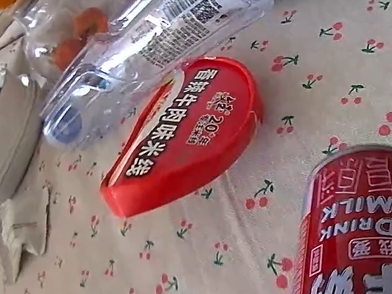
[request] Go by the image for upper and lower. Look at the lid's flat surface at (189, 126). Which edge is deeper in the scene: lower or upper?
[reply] the upper edge
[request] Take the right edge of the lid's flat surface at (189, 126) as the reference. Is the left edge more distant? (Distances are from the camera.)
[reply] yes
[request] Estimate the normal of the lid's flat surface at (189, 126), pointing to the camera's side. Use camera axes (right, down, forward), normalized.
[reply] [-0.28, -0.69, -0.66]
